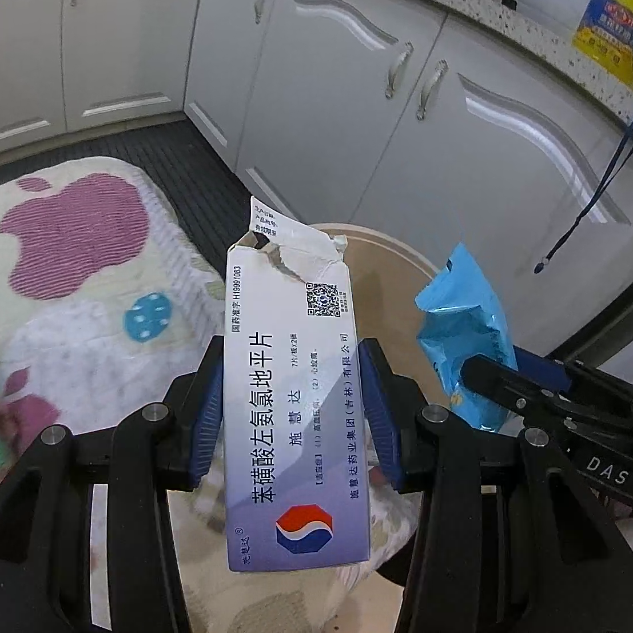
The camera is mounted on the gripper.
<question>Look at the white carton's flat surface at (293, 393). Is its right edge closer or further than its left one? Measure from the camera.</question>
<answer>Further.</answer>
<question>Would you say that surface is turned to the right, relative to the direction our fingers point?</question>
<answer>Yes.</answer>
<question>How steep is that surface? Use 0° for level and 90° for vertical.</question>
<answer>12°.</answer>
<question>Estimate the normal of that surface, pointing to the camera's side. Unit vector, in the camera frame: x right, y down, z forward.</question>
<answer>x=0.31, y=-0.32, z=-0.90</answer>
